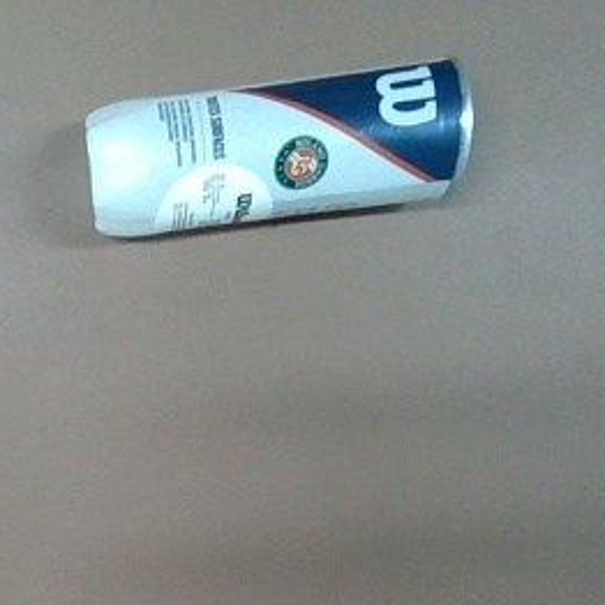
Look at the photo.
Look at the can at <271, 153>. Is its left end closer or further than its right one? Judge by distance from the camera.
closer
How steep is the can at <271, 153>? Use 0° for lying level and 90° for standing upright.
1°
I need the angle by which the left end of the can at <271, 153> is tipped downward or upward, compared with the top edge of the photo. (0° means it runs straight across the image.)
8° downward
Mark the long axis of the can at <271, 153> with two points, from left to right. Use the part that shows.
<90, 179> and <472, 125>
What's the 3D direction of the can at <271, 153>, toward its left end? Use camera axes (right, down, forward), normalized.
x=-0.97, y=0.09, z=-0.21
